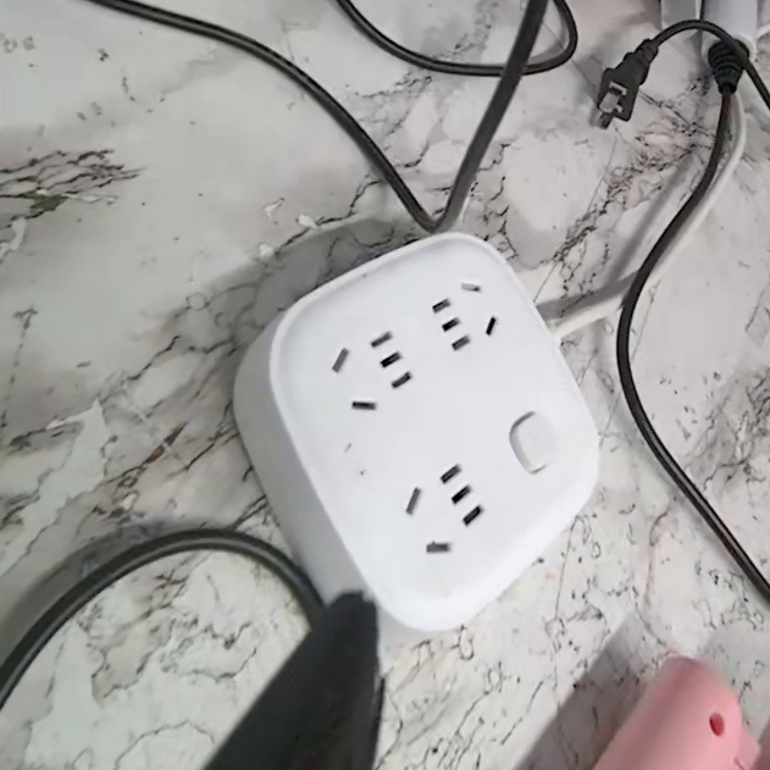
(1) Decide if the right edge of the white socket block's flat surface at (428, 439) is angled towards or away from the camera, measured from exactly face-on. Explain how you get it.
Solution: Normal (right, down, forward): [0.46, -0.27, -0.85]
Result: Away from the camera
